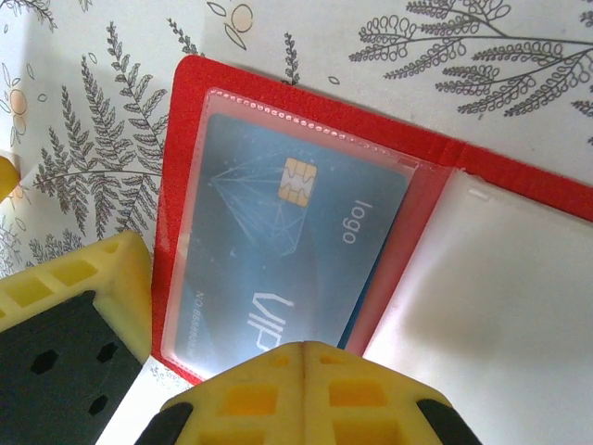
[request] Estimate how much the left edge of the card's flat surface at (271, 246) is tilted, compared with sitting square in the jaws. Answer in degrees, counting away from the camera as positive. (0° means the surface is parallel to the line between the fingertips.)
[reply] 24
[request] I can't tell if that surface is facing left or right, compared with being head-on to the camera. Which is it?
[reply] Left.
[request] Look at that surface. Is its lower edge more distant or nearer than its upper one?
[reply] More distant.
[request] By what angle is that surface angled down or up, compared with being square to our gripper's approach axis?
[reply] 12 degrees up.
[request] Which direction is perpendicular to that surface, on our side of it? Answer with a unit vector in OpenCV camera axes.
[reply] [-0.40, 0.22, -0.89]
